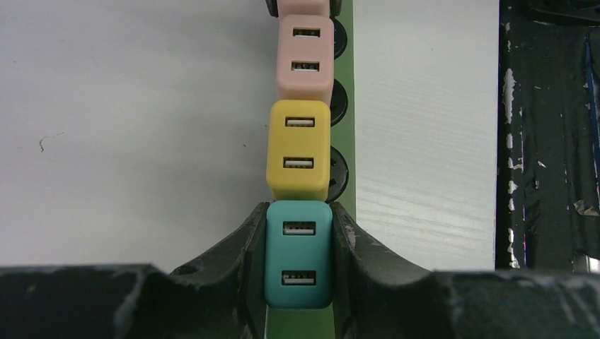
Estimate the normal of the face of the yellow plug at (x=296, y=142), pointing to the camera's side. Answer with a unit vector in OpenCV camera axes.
(-0.01, -0.28, -0.96)
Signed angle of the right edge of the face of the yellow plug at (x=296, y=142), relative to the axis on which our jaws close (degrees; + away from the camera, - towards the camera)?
0
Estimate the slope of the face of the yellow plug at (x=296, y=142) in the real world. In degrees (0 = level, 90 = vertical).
2 degrees
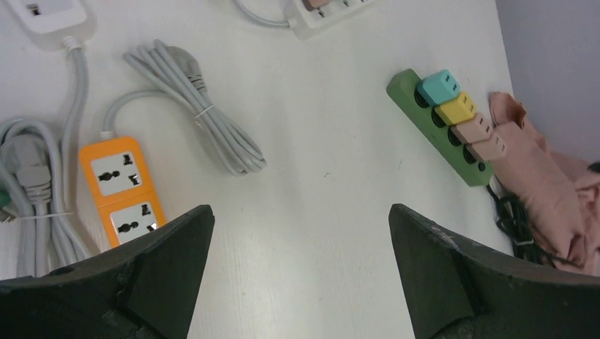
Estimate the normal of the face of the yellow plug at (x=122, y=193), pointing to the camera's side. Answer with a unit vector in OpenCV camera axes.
(0.43, -0.12, -0.89)
